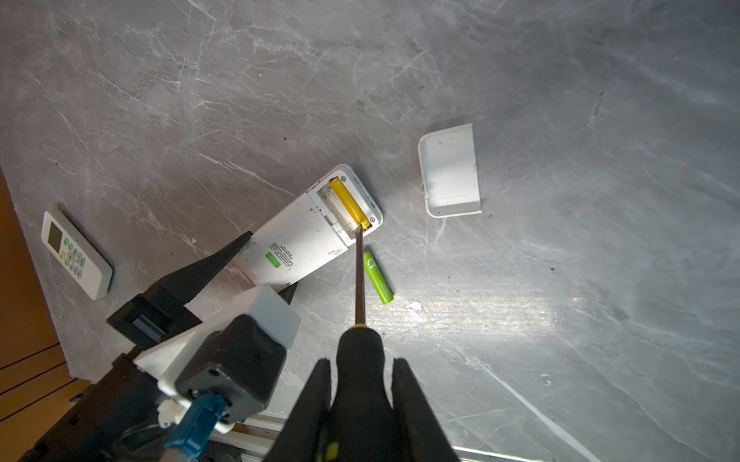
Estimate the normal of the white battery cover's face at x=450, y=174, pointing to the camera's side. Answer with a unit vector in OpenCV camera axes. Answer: [-0.29, 0.22, -0.93]
